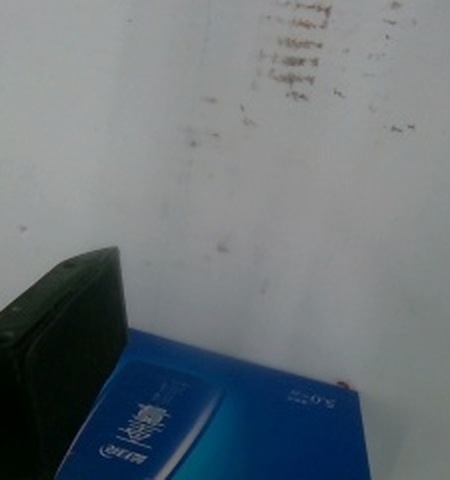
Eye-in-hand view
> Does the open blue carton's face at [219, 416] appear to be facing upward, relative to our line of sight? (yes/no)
Yes.
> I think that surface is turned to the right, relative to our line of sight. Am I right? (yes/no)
Yes.
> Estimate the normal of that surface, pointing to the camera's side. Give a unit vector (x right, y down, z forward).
[0.18, -0.95, -0.26]
